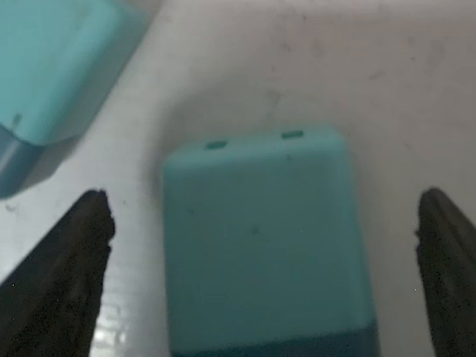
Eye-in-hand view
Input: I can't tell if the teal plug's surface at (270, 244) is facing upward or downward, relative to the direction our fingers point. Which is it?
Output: Upward
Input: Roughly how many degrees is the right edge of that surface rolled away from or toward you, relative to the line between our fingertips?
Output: 1° away from me
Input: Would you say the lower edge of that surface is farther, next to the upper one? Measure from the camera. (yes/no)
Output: Yes
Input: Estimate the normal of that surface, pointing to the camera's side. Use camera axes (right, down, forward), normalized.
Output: (-0.02, 0.20, -0.98)
